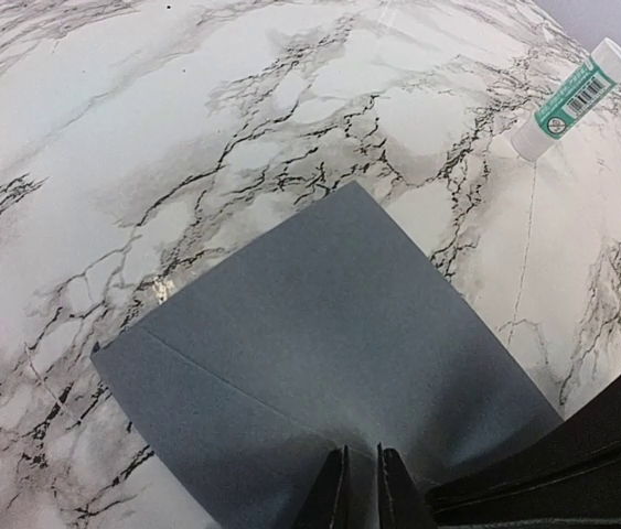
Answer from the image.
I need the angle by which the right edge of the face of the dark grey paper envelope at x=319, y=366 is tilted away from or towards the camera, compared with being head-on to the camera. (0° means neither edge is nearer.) Away from the camera by 12 deg.
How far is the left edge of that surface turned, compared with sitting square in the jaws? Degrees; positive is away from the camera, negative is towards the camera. -19
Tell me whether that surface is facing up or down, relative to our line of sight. Up.
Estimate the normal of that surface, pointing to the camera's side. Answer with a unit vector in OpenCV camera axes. [0.20, -0.40, -0.89]
